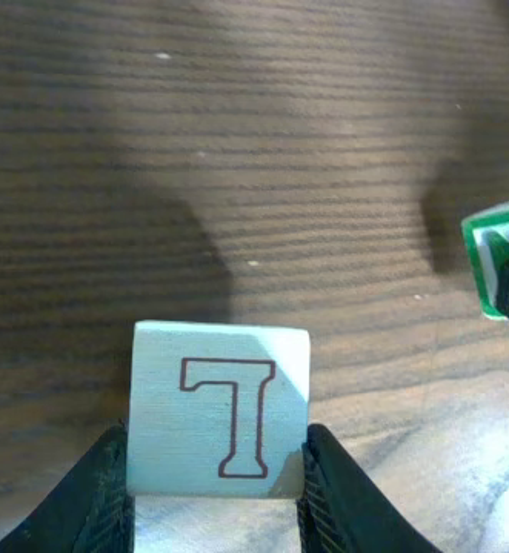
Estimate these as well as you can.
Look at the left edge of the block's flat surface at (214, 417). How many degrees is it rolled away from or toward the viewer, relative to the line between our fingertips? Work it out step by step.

Normal (right, down, forward): [0.12, -0.10, -0.99]
Line between the fingertips: [1.00, 0.01, 0.08]
Result: toward by 2 deg

